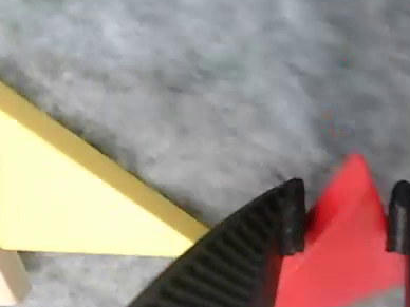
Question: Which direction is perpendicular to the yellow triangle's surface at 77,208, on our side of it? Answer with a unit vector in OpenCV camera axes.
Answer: (-0.30, 0.55, -0.78)

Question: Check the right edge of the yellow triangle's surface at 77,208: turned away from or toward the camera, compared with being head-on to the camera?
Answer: toward the camera

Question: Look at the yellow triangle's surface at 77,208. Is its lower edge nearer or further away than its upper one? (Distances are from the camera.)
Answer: further away

